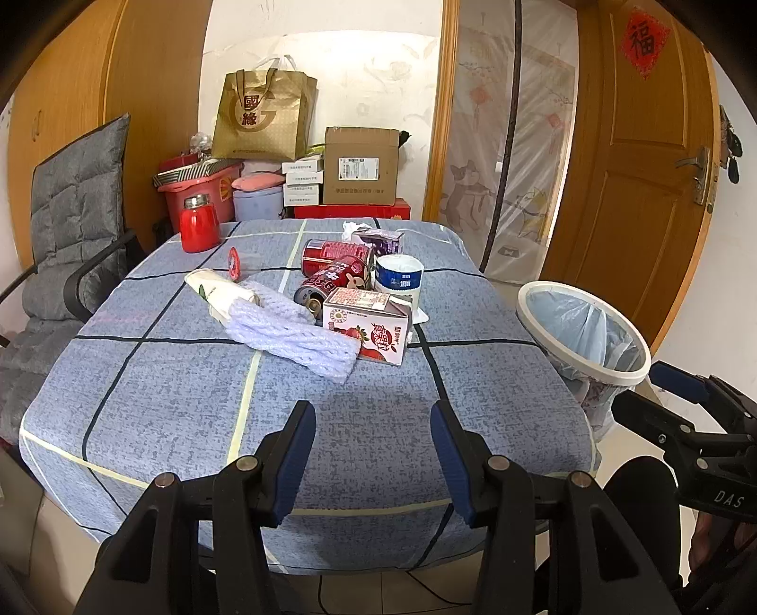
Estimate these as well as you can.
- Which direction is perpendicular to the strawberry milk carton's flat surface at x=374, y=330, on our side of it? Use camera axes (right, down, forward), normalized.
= (-0.20, 0.43, -0.88)
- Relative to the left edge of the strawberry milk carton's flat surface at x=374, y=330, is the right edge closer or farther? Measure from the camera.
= closer
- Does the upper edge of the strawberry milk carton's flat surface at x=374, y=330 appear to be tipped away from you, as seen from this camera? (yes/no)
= no
